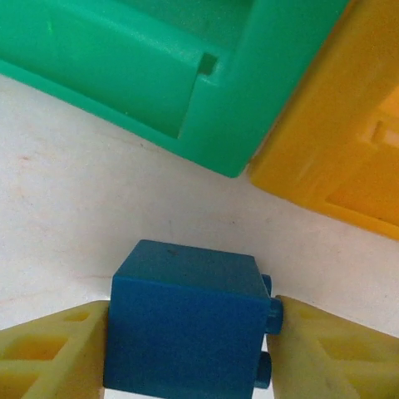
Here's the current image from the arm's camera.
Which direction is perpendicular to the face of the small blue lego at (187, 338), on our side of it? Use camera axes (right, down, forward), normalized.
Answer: [-0.02, 0.10, -0.99]
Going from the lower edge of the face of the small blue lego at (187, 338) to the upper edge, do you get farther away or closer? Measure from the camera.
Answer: closer
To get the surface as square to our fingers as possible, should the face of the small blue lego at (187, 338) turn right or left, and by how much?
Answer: turn it right by 3°
